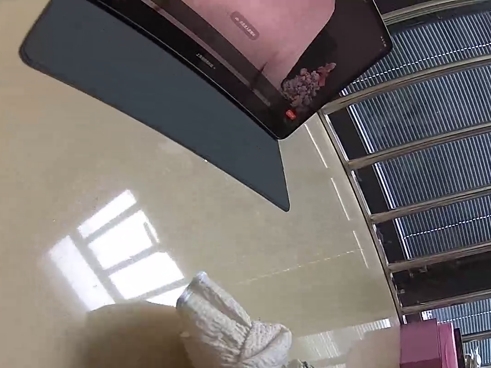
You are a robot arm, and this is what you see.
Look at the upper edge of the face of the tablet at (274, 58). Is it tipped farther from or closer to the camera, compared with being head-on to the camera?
Closer.
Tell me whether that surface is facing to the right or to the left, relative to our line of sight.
Right.
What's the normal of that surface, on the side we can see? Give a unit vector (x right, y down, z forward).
[0.41, 0.67, -0.62]
